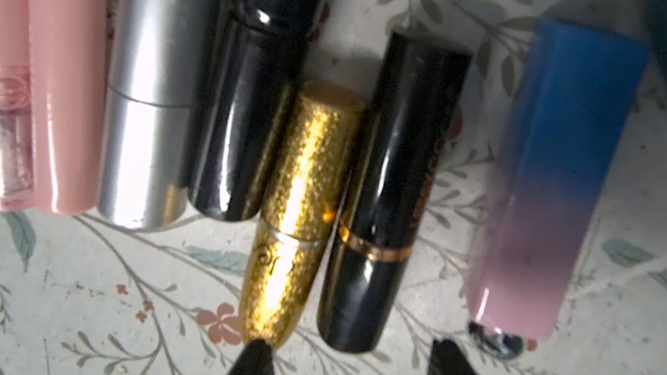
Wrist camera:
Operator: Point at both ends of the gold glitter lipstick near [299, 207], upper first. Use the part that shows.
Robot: [336, 86] and [257, 344]
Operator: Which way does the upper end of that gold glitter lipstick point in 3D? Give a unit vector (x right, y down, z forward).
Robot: (0.29, -0.85, -0.43)
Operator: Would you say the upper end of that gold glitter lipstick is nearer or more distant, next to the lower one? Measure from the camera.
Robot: nearer
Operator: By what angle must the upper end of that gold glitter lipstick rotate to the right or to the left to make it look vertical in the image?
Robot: turn it left by 17°
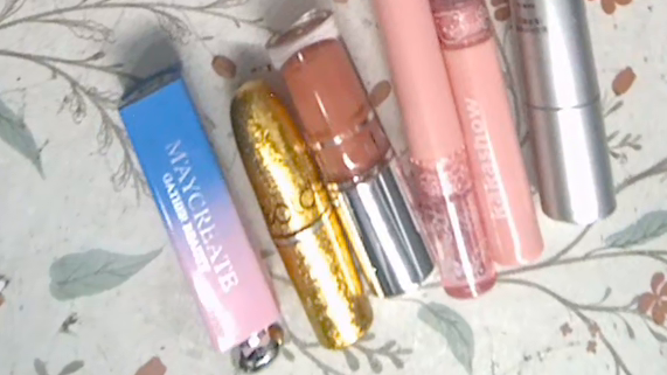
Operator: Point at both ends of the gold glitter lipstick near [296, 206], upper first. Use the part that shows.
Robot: [246, 83] and [352, 344]
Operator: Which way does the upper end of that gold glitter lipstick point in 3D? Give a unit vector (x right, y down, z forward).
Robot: (-0.40, -0.83, -0.38)
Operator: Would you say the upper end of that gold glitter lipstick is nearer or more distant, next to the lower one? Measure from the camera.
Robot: nearer
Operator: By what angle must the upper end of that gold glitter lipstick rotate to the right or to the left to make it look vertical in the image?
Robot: turn it right by 22°
